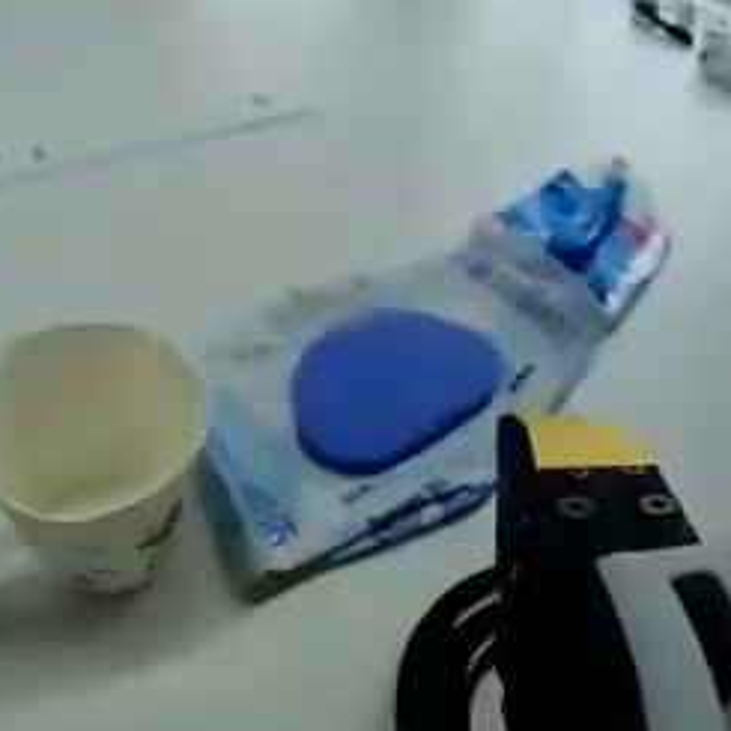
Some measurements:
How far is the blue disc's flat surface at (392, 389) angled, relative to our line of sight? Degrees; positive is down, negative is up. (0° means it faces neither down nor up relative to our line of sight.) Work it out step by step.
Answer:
Normal (right, down, forward): [0.23, -0.65, -0.72]
Result: -40
